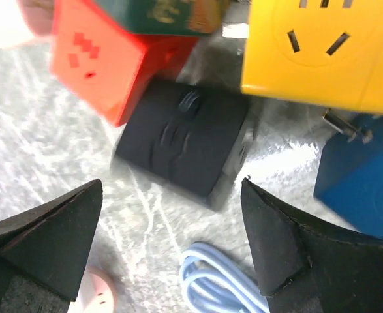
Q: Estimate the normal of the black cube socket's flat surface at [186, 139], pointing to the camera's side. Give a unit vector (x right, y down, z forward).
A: (-0.27, 0.04, -0.96)
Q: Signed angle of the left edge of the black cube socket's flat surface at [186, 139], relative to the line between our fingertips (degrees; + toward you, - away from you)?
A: -18
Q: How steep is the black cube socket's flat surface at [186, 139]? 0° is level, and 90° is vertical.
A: 29°.
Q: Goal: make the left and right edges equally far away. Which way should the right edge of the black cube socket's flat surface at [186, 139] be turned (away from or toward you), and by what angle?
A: Turn it away from me by 17°.
